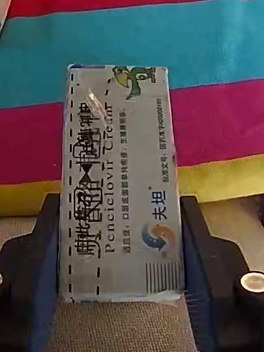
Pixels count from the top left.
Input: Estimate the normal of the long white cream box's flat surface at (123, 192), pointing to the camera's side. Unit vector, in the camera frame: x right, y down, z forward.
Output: x=0.07, y=-0.41, z=-0.91
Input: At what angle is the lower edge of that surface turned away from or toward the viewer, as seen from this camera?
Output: Toward the viewer by 22°
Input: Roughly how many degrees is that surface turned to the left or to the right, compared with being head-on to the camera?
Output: To the right by 3°
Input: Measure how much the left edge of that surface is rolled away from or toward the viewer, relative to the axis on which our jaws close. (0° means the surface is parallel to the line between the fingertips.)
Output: Toward the viewer by 2°
